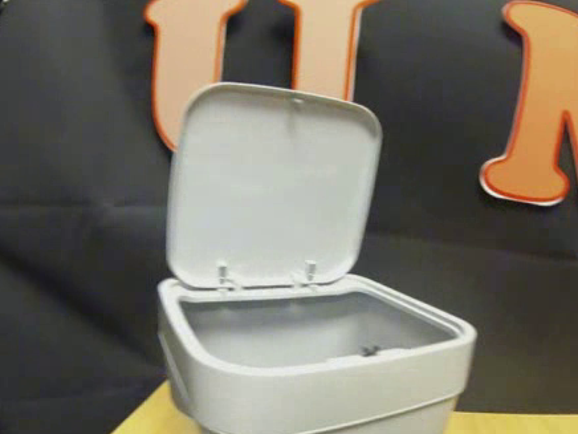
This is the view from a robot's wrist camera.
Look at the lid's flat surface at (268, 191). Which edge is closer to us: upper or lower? Upper.
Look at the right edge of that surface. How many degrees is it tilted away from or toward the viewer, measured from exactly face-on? 23 degrees away.
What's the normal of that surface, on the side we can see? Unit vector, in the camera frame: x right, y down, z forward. x=0.43, y=0.21, z=-0.88
